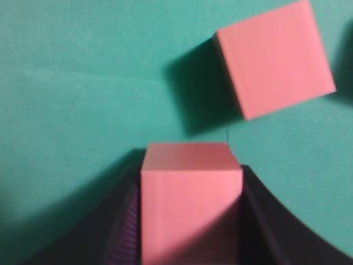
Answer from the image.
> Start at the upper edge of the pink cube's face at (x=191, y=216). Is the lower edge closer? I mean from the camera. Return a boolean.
false
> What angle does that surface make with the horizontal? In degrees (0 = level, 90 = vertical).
7°
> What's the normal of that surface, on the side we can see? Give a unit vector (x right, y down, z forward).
x=-0.02, y=0.15, z=-0.99
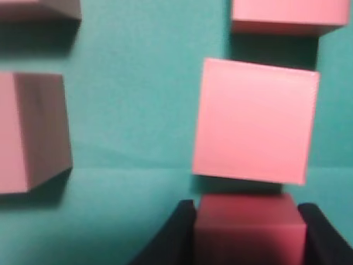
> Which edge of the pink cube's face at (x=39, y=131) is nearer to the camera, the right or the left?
the left edge
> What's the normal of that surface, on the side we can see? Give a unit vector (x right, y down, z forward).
x=0.99, y=-0.03, z=-0.15
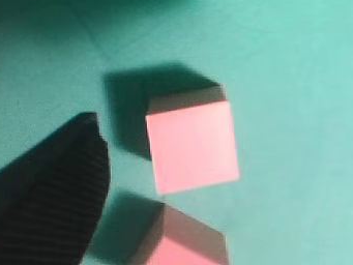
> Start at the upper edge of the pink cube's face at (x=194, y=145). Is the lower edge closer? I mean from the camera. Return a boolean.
false
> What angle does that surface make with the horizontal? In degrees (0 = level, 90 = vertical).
3°
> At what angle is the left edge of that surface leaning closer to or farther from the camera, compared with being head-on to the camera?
farther from the camera by 3°
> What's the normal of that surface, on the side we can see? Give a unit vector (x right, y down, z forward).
x=-0.07, y=0.35, z=-0.93
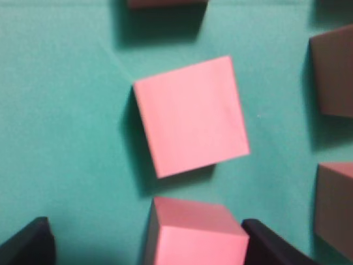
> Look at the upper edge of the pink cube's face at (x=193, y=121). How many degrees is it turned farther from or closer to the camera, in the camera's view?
closer to the camera by 6°
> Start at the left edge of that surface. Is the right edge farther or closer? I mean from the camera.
farther
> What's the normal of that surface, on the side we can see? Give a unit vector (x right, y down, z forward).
x=0.10, y=0.14, z=-0.98
